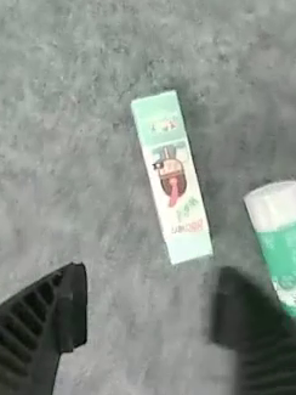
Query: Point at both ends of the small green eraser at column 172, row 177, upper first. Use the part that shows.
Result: column 152, row 95 and column 193, row 259
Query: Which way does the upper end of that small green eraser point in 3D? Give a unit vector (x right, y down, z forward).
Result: x=-0.25, y=-0.96, z=-0.11
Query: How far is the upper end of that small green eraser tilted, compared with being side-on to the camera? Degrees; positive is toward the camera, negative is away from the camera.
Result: 5
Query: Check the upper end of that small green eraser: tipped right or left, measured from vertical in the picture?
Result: Left.
